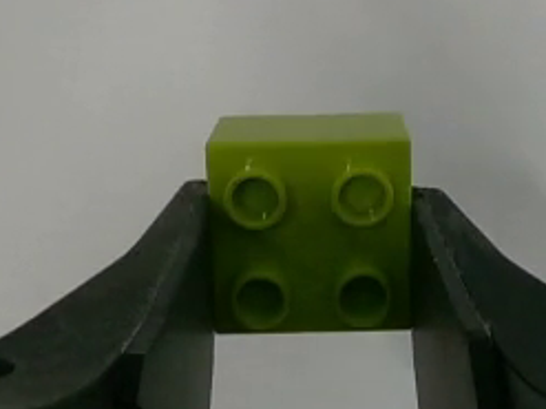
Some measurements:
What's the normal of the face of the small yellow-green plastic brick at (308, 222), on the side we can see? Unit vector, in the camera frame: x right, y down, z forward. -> x=-0.06, y=0.26, z=-0.96
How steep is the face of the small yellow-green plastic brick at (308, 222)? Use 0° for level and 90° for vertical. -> 23°.
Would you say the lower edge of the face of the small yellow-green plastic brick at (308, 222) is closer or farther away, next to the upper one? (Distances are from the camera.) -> Farther away.
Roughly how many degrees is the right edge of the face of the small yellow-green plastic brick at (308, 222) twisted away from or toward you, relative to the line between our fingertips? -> 0°.
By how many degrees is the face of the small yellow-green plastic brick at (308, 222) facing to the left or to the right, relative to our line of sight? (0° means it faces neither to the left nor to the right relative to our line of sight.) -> To the left by 1°.
